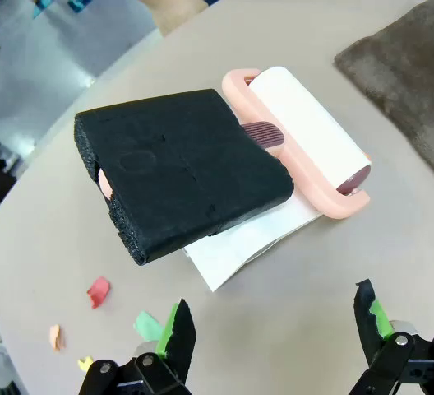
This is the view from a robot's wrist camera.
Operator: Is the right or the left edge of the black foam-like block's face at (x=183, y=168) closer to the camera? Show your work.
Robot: Normal (right, down, forward): [0.29, -0.51, -0.81]
Result: left
